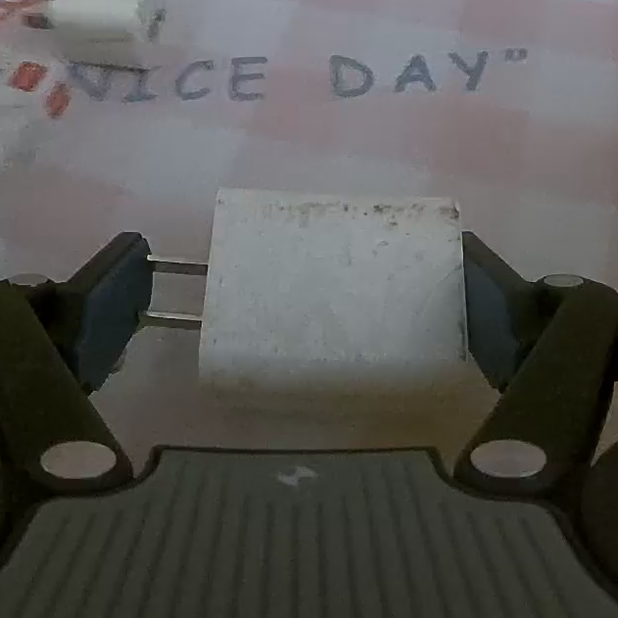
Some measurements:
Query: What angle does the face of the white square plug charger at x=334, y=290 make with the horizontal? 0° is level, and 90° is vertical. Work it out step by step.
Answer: Normal (right, down, forward): x=0.00, y=-0.29, z=-0.96
Up: x=-0.03, y=-0.35, z=-0.94
Result: 4°
